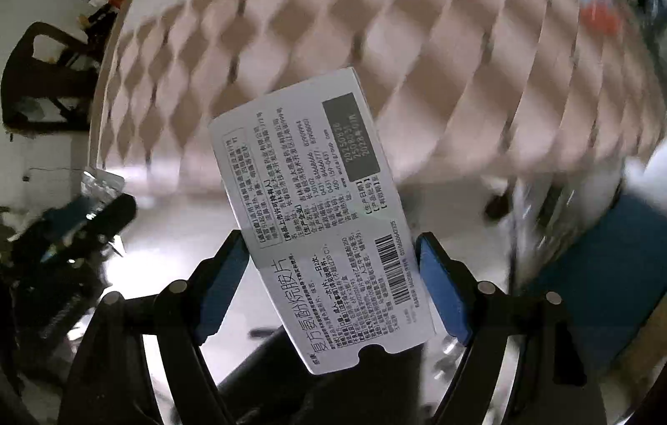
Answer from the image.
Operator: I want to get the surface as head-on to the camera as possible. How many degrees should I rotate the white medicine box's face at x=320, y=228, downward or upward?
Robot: Turn it 13 degrees up.
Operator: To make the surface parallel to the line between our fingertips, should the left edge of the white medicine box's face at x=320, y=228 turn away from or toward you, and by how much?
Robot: 0 degrees.
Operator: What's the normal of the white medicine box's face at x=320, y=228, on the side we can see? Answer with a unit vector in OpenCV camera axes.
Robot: x=0.01, y=0.16, z=-0.99
